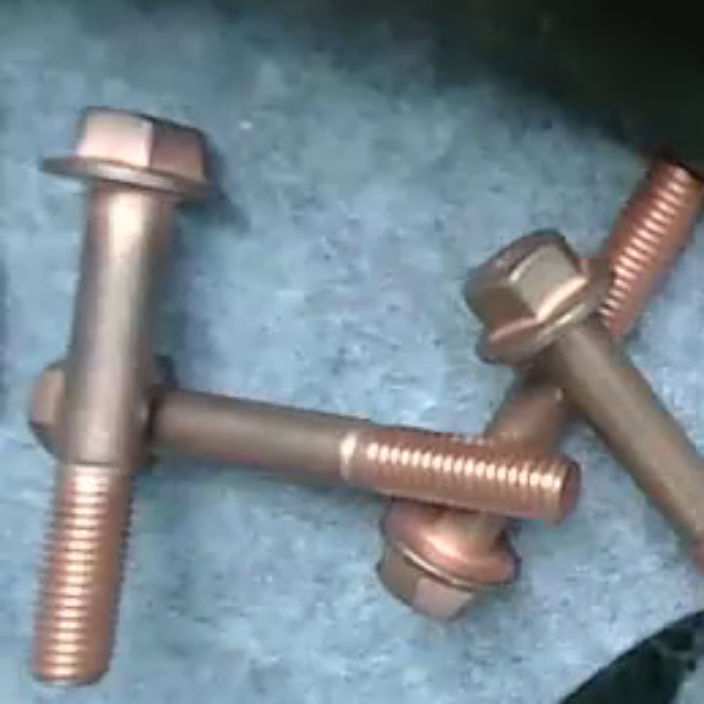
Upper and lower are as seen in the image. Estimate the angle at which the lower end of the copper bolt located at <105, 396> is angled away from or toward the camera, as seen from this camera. 8 deg away
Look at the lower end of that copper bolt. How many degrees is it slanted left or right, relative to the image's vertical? 7 deg left
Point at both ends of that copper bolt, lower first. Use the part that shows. <70, 683> and <141, 116>
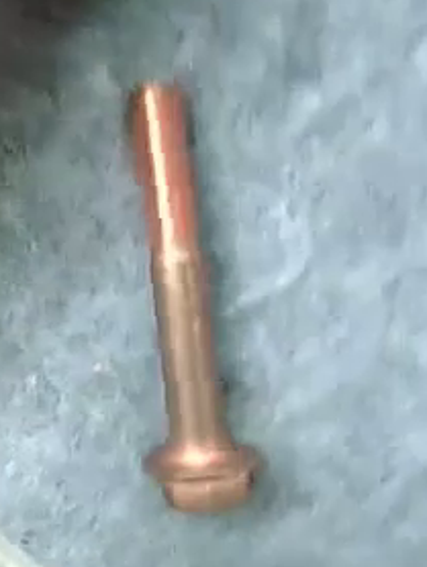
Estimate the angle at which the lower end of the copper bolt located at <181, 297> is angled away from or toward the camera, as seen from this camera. 7 deg away
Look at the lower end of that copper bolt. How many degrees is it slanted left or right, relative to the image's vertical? 7 deg right
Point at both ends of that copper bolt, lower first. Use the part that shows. <209, 511> and <155, 82>
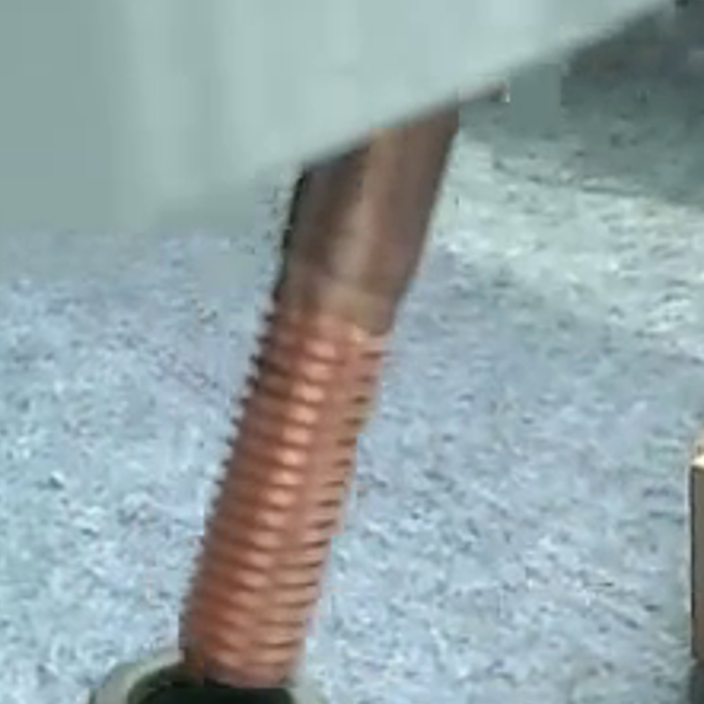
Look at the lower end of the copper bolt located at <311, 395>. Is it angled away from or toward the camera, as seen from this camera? away
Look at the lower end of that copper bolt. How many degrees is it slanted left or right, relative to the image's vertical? 17 deg left
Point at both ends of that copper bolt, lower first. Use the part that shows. <224, 685> and <401, 96>
